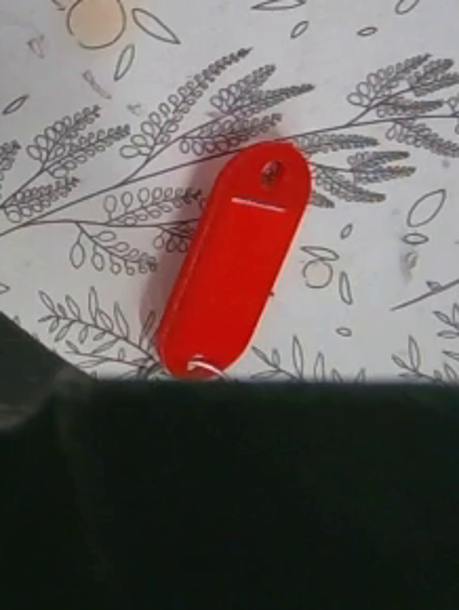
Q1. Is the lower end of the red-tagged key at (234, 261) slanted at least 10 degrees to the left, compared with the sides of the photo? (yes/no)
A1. Yes

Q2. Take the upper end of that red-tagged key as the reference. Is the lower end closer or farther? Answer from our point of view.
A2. Farther

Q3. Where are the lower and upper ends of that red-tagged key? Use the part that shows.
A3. (185, 380) and (283, 141)

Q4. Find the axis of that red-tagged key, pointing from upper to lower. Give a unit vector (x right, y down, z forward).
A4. x=-0.38, y=0.90, z=0.22

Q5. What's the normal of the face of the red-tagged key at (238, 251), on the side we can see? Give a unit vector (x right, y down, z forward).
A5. x=0.55, y=0.41, z=-0.73

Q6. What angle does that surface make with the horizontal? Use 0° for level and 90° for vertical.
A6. 10 degrees

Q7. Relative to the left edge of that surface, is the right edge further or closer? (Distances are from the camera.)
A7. Further

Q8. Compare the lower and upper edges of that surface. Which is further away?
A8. Lower

